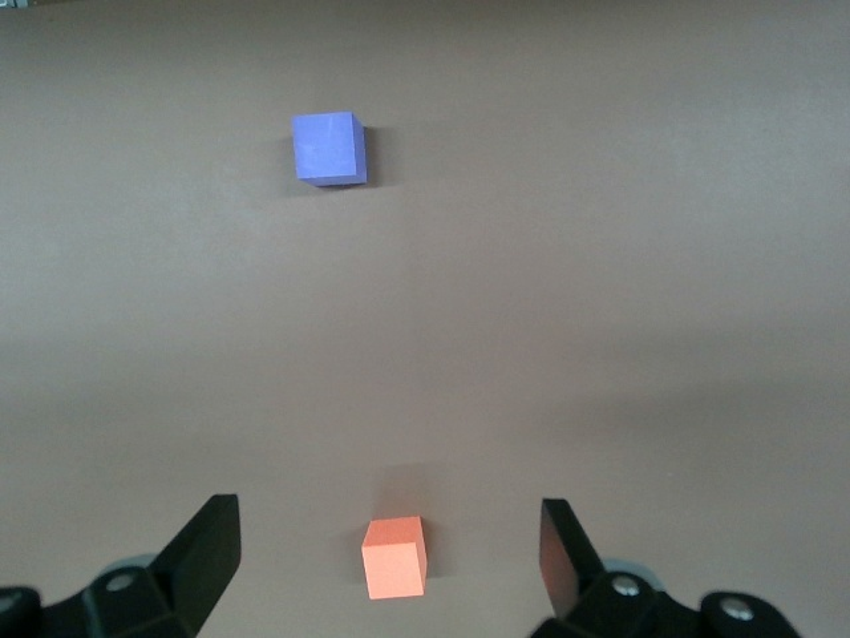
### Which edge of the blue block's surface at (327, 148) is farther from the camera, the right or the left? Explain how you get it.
Normal (right, down, forward): x=-0.08, y=0.19, z=-0.98
Result: the left edge

